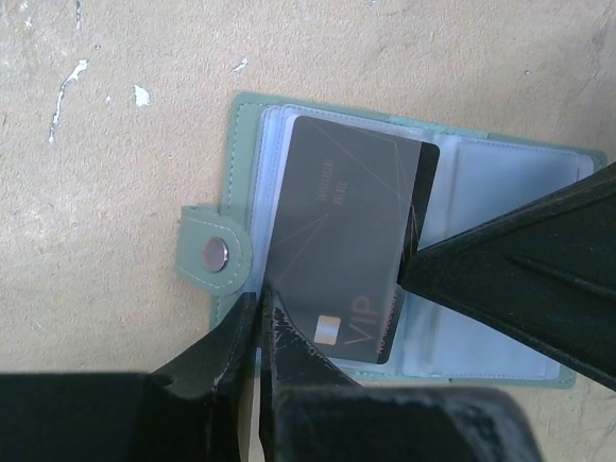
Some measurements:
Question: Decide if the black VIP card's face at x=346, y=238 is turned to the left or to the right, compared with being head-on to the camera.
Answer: to the right

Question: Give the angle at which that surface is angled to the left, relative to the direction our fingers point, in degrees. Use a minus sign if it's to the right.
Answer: -6

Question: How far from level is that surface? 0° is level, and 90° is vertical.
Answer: 5°

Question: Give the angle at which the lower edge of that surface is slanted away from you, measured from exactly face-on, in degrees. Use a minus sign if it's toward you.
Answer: 9

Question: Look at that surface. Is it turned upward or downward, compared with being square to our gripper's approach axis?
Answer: upward

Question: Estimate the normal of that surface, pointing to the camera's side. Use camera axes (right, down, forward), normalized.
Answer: x=0.15, y=0.13, z=-0.98

